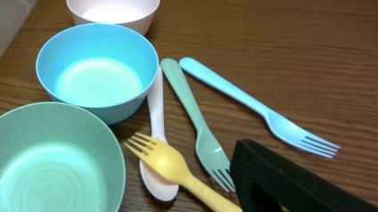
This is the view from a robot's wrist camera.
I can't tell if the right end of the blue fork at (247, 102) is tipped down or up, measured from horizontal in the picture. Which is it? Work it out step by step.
Ends: right (331, 158); left (182, 57)
Result: down

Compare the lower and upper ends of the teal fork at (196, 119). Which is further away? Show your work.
Ends: upper (167, 57); lower (229, 192)
Axis, lower to upper (right, down, forward): (-0.31, -0.75, 0.58)
Result: the upper end

